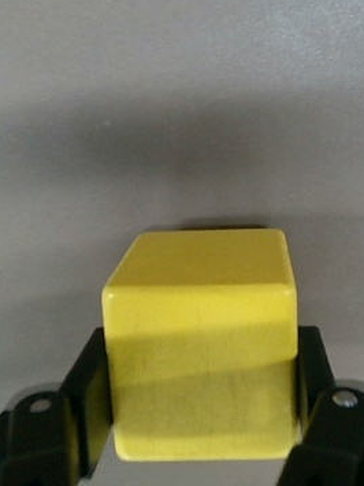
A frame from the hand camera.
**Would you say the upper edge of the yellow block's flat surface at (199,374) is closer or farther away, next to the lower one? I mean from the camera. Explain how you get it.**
Normal (right, down, forward): (-0.15, 0.27, -0.95)
Result: closer

